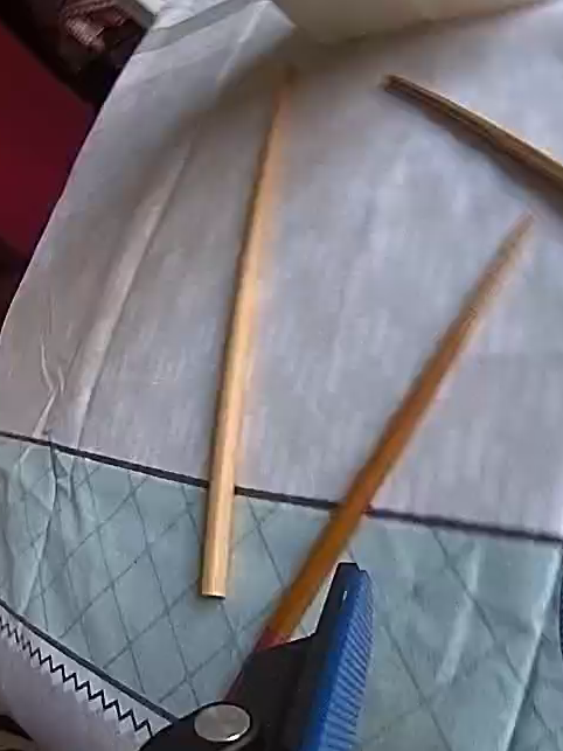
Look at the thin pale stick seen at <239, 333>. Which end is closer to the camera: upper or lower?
The lower end.
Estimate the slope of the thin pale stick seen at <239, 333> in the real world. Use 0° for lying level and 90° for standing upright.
1°.
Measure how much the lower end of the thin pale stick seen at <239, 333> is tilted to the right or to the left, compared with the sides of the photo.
8° to the left.
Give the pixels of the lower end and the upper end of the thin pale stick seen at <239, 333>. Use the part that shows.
<213, 597> and <286, 72>
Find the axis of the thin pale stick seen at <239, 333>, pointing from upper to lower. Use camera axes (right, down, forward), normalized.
[-0.09, 0.91, -0.41]
